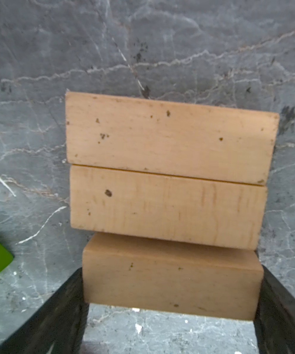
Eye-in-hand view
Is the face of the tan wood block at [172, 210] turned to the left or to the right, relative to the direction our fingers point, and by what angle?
left by 4 degrees
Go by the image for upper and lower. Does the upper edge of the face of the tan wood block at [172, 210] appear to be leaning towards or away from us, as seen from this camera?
towards
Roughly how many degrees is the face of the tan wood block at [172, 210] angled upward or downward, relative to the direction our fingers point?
up by 14 degrees
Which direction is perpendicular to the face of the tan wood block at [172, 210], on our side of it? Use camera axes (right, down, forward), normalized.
(-0.16, 0.26, -0.95)
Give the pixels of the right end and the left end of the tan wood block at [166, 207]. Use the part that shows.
[266, 221] and [65, 193]
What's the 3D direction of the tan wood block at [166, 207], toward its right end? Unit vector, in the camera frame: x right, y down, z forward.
(0.98, 0.13, -0.13)
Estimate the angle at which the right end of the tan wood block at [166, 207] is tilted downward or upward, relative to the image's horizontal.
down by 8 degrees
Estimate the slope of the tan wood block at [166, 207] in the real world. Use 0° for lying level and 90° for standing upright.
0 degrees
